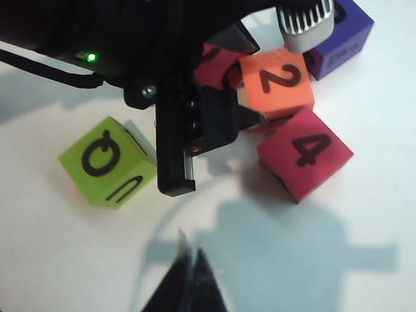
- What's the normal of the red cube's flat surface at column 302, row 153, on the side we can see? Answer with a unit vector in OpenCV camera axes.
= x=-0.16, y=-0.19, z=-0.97
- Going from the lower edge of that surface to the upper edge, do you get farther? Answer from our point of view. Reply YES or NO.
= YES
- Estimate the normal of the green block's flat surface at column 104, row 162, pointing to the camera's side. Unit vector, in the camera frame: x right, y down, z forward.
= x=-0.16, y=-0.20, z=-0.97
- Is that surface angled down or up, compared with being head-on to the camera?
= Up
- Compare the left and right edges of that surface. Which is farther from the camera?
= Left
